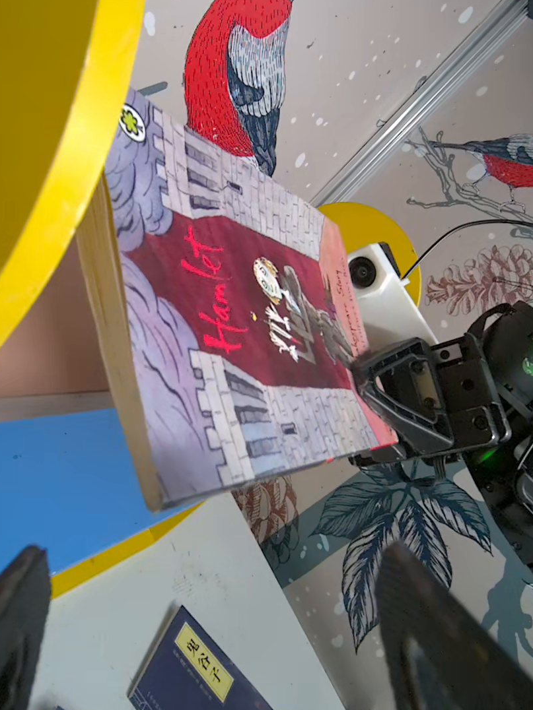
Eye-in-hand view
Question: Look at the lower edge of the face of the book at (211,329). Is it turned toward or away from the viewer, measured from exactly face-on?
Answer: Toward.

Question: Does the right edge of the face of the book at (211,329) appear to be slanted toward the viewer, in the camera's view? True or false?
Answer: False.

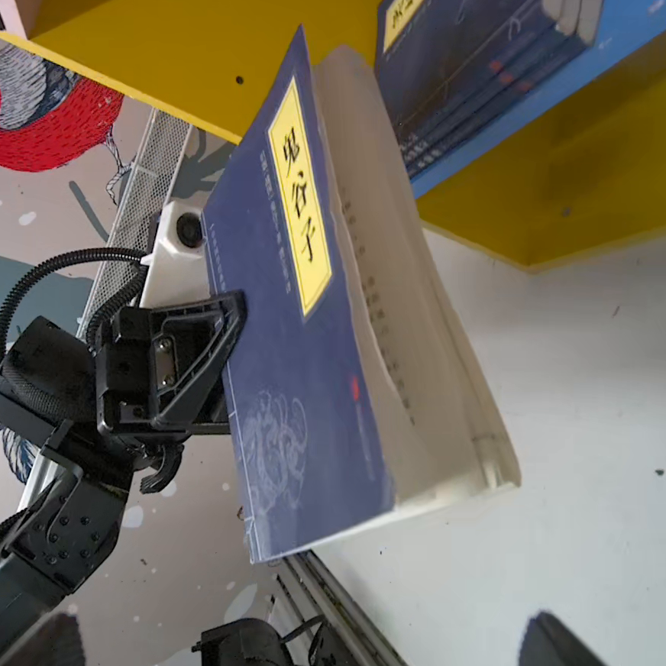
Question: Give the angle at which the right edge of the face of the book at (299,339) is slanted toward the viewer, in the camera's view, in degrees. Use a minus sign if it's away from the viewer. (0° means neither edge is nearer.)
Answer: 64

